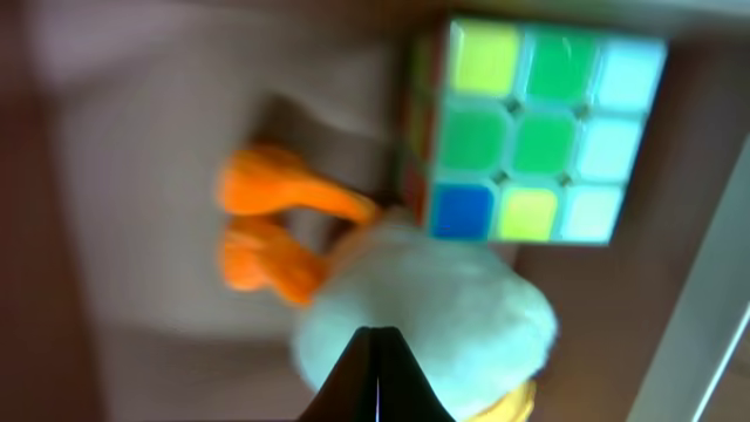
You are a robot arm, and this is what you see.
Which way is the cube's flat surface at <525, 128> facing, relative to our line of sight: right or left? right
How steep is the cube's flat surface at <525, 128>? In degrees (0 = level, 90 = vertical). 0 deg
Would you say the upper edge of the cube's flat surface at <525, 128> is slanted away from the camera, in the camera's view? no
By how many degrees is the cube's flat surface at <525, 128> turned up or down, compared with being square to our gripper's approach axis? 5 deg up
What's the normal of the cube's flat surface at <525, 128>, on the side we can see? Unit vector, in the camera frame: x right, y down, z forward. x=0.12, y=0.34, z=-0.93
